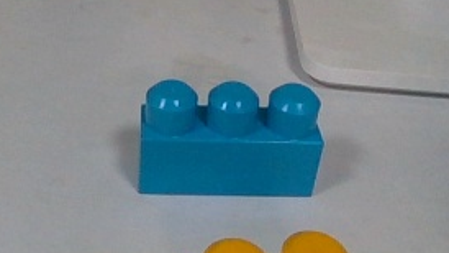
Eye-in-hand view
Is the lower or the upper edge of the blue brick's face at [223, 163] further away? The lower edge.
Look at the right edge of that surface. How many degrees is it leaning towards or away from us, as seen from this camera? Away from us by 8°.
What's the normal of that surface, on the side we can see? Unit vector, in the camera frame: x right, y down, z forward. x=0.10, y=0.60, z=-0.80
